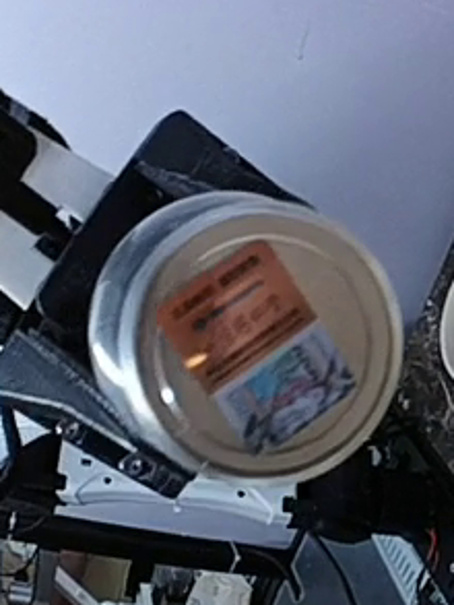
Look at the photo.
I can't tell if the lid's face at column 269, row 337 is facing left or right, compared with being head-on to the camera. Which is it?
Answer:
Right
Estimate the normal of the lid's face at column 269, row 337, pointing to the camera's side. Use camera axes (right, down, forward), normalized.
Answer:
x=0.13, y=-0.02, z=-0.99
